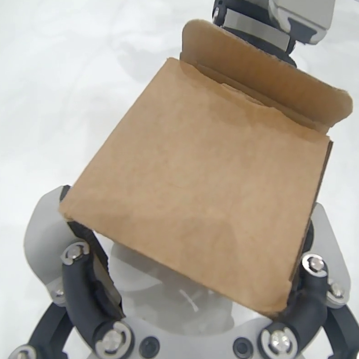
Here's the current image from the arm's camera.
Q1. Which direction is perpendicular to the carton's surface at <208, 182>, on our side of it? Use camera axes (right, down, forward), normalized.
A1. [0.10, -0.44, -0.89]

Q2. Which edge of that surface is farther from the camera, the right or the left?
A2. The right edge.

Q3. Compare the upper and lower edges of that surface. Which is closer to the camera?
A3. The lower edge.

